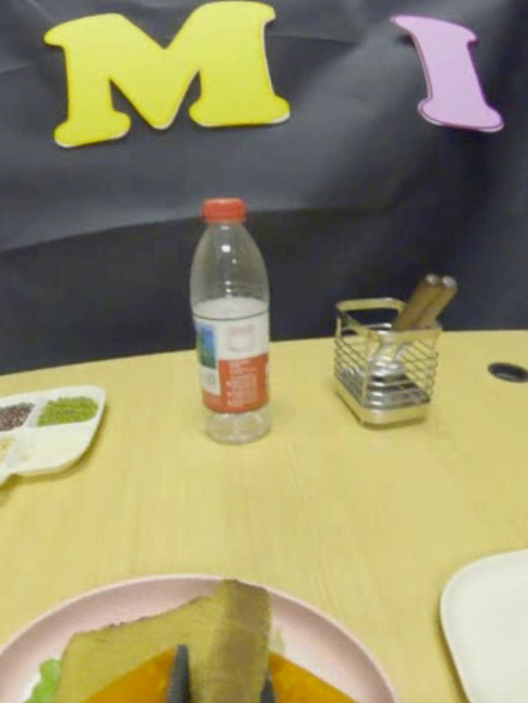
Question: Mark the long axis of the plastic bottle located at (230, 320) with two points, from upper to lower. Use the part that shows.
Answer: (218, 198) and (241, 442)

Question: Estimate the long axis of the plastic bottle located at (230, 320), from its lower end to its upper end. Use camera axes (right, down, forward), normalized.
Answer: (-0.05, -0.96, -0.28)

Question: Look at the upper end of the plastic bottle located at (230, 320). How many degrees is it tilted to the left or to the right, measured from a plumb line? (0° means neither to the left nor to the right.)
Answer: 1 degree left

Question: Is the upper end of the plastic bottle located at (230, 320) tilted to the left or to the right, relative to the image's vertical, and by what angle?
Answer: 5 degrees left

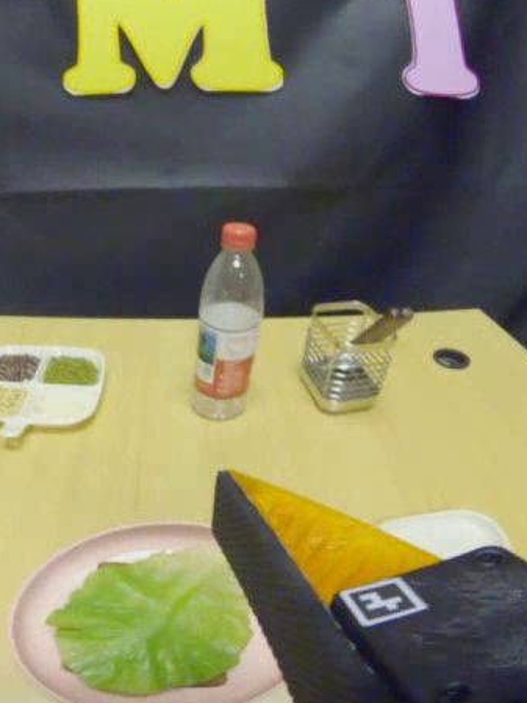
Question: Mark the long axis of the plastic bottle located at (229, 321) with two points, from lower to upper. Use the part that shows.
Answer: (215, 419) and (238, 222)

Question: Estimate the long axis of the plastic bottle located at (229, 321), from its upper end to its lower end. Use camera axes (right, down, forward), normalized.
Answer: (-0.12, 0.89, 0.44)

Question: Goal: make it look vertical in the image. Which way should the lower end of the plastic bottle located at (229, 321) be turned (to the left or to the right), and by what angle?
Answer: Turn it 7 degrees right

